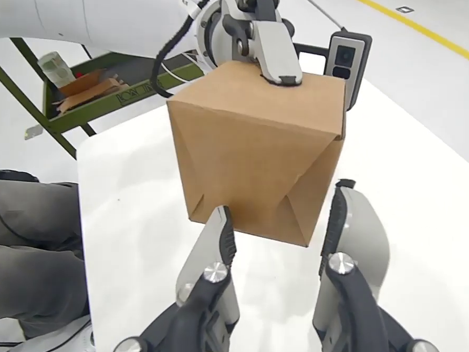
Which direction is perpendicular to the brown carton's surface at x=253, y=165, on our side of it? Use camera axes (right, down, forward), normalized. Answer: (-0.33, 0.48, -0.81)
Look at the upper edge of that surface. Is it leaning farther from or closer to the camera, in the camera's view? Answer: Closer.
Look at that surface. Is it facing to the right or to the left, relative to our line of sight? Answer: Left.
